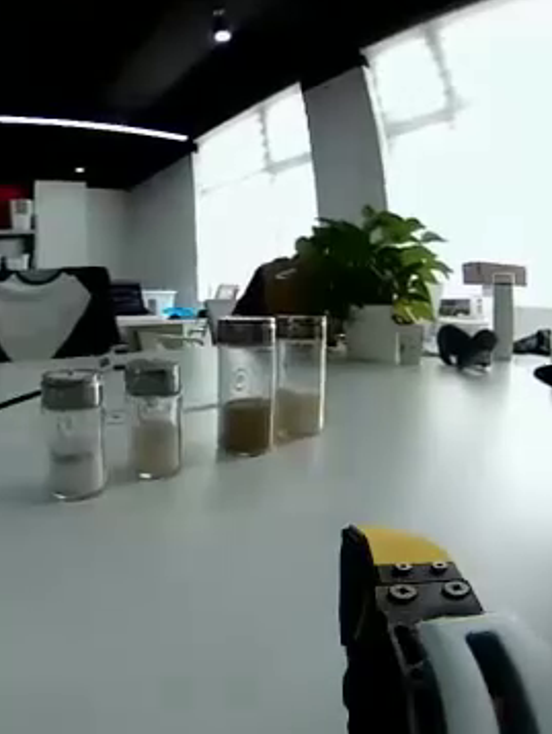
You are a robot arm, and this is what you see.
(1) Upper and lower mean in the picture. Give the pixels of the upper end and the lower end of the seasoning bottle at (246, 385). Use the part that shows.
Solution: (247, 316) and (242, 454)
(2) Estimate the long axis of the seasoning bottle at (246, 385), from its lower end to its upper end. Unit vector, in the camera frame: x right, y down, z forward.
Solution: x=0.03, y=-0.99, z=-0.14
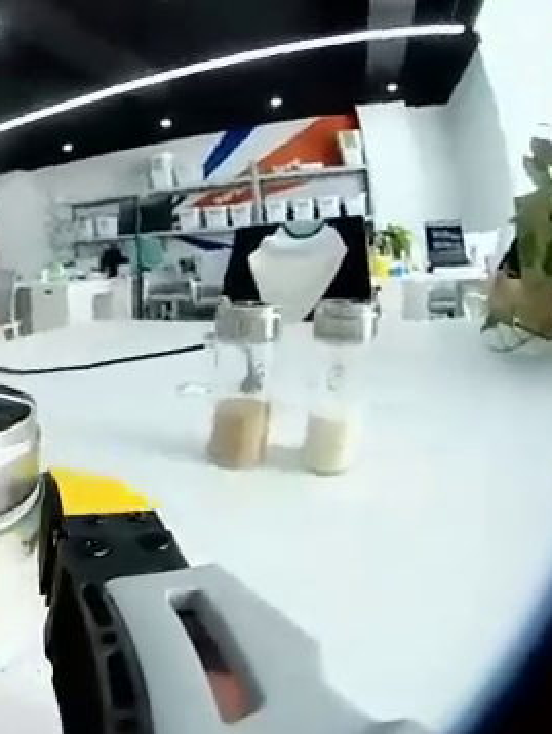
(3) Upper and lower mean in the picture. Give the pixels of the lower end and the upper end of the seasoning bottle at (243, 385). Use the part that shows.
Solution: (235, 468) and (244, 301)
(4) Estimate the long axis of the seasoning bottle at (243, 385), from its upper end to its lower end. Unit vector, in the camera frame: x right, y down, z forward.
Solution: x=-0.02, y=0.98, z=0.22
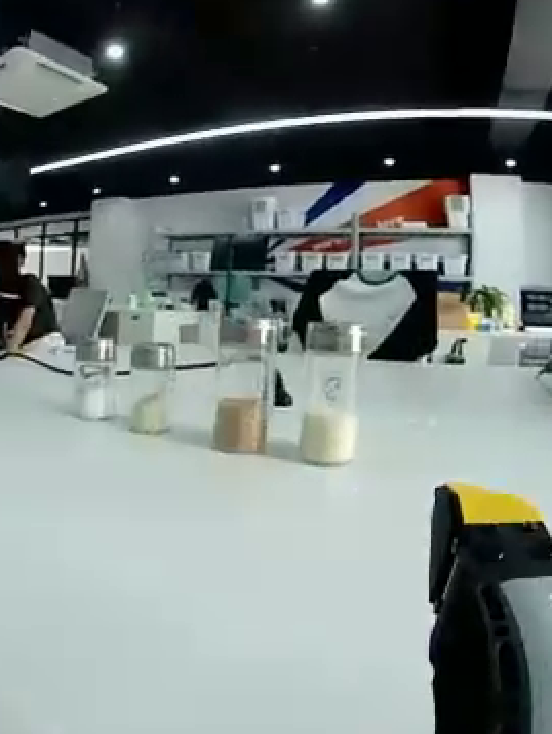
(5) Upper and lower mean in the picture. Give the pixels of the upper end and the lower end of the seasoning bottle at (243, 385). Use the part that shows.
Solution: (250, 317) and (236, 453)
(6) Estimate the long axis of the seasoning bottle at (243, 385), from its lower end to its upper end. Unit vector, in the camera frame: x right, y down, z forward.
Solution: x=0.10, y=-0.99, z=-0.10
